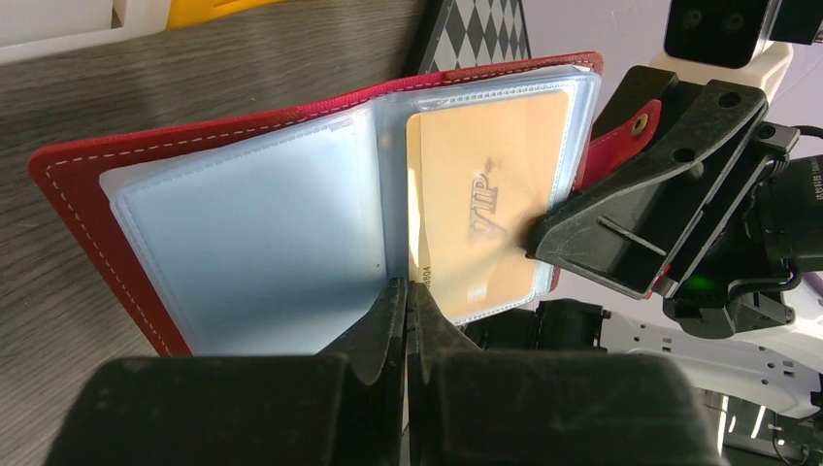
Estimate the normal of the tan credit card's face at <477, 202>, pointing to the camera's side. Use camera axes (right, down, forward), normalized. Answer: [0.39, 0.53, -0.76]
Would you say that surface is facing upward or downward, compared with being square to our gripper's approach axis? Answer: up
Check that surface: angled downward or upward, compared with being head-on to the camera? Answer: down
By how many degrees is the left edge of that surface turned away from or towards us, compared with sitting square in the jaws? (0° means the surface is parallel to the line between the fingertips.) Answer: 23° towards
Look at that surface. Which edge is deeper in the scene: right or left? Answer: right
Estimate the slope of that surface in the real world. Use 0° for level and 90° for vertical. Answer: 43°
